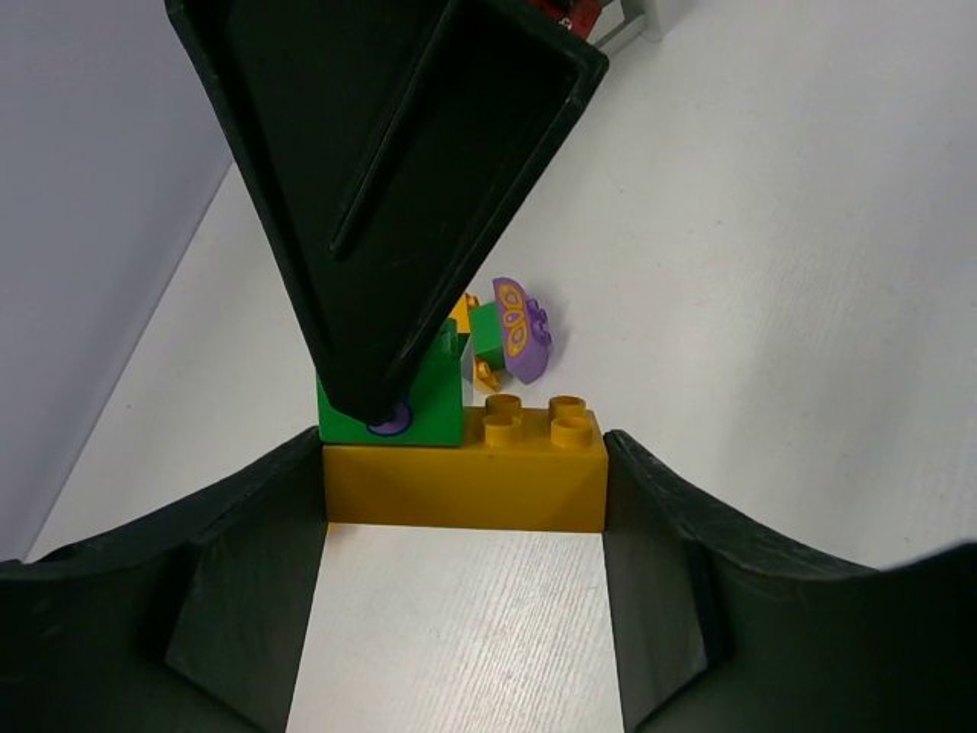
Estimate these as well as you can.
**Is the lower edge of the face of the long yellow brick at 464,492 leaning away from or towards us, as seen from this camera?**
away

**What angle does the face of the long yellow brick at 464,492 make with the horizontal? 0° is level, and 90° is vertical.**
44 deg

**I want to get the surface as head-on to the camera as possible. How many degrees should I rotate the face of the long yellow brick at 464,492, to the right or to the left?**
turn it right by 6 deg

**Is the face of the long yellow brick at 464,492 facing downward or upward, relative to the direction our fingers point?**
up

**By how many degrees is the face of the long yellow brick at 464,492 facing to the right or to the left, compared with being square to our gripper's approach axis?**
left by 4 deg

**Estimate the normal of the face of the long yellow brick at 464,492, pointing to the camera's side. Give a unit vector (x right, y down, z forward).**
[-0.06, 0.34, -0.94]

